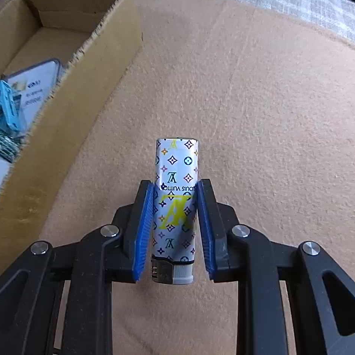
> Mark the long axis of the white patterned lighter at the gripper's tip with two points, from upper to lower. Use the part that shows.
(176, 137) and (173, 283)
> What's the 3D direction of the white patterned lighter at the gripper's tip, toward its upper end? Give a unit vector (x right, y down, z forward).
[0.02, -1.00, 0.08]
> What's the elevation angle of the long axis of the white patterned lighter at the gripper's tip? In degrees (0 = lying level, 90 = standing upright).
8 degrees.
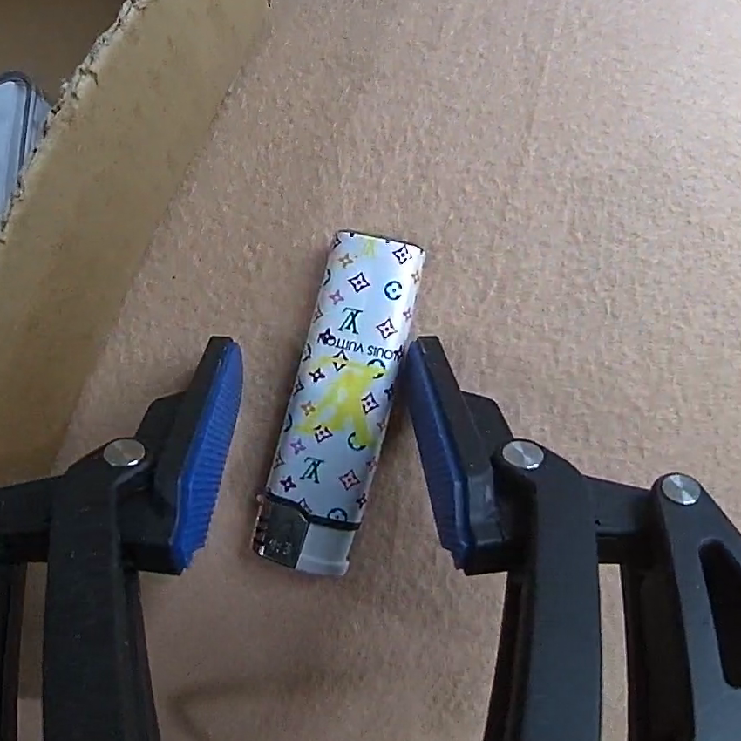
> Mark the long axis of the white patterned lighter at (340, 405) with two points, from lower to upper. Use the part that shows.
(294, 570) and (383, 237)
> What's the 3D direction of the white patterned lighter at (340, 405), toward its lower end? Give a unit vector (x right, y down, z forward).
[-0.24, 0.97, -0.05]
